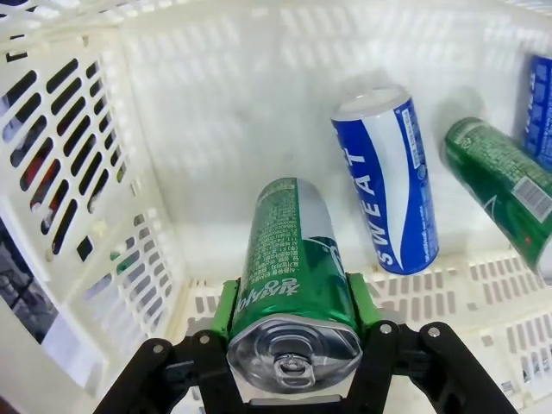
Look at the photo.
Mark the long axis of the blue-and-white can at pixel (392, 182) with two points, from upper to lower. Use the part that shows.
(368, 91) and (409, 274)

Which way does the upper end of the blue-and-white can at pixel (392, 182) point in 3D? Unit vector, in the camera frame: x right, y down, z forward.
(-0.37, -0.80, -0.47)

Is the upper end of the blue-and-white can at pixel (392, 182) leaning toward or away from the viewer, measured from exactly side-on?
toward the viewer

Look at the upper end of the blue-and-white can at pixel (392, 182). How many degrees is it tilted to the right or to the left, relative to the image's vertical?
13 degrees to the left

